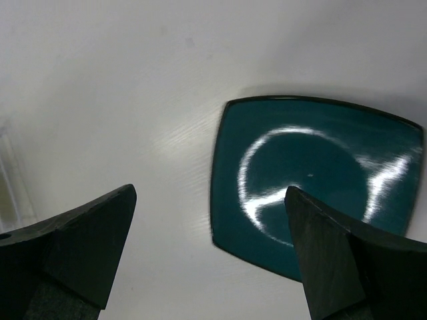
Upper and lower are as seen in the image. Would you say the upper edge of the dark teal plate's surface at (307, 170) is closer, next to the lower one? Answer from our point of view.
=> Yes
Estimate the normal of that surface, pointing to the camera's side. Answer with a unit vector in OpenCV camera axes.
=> x=-0.40, y=0.25, z=-0.88
